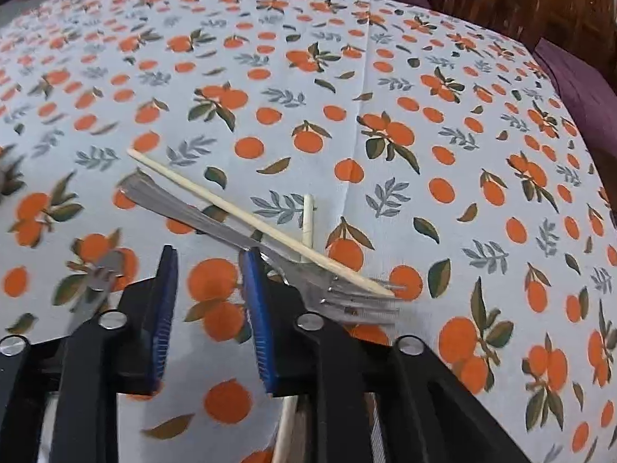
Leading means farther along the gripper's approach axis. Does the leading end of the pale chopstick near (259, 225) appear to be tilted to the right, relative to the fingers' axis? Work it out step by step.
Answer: Ends: left (127, 149); right (392, 298)
Axis, right to left (right, down, forward): x=-0.87, y=-0.46, z=0.19
Fingers: x=-0.27, y=-0.41, z=0.87
Result: no
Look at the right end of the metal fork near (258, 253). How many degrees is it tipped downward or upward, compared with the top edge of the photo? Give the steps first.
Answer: Ends: right (393, 324); left (124, 176)
Result: down by 29°
